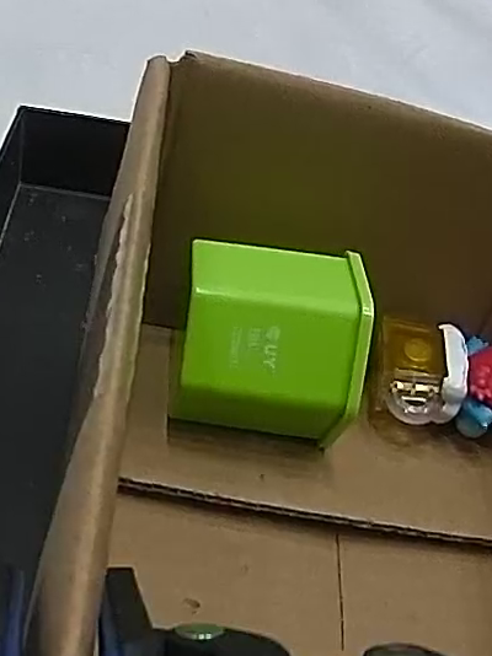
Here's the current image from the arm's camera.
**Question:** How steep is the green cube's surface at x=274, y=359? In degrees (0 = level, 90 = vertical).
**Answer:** 53°

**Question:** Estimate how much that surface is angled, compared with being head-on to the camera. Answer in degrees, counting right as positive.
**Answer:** 8

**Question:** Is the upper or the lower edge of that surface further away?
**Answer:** lower

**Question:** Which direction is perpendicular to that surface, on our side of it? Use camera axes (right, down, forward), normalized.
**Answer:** [0.11, 0.13, -0.98]

